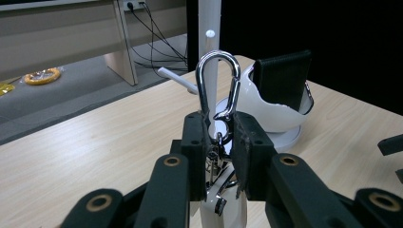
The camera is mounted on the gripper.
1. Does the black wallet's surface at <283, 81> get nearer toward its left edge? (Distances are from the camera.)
Yes
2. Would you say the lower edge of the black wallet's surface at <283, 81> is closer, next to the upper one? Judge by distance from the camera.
No
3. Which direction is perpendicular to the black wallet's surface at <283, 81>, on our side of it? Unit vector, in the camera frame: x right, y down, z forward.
(0.37, 0.46, -0.81)
